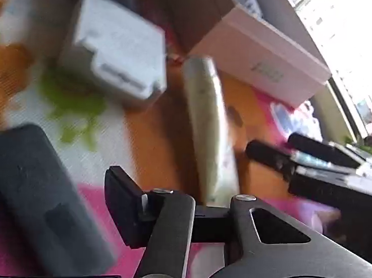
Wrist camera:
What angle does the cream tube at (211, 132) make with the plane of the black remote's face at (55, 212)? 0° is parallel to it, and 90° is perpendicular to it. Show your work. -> Ends: upper (196, 55); lower (221, 209)
Axis, lower to upper (right, down, forward): (-0.13, -0.92, 0.38)
Other normal: (0.65, -0.46, -0.61)
Result: 6 degrees
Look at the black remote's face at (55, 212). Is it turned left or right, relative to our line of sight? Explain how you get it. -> Normal (right, down, forward): (0.65, -0.46, -0.61)
Result: right
